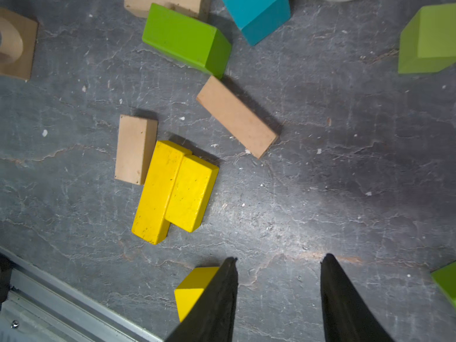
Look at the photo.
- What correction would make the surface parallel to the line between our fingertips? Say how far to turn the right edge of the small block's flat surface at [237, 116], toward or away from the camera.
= turn it away from the camera by 10°
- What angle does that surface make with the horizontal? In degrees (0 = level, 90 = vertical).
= 1°
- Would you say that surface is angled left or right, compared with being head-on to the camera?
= left
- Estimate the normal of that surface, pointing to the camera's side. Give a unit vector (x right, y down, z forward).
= (-0.41, 0.14, -0.90)
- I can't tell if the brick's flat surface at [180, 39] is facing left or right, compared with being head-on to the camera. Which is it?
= left
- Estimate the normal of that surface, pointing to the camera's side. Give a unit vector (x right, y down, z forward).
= (-0.41, 0.14, -0.90)
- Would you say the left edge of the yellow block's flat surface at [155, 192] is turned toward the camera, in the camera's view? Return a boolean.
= false
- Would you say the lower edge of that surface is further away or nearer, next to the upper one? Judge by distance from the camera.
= further away
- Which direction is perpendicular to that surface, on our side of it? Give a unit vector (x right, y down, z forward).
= (-0.40, 0.13, -0.91)
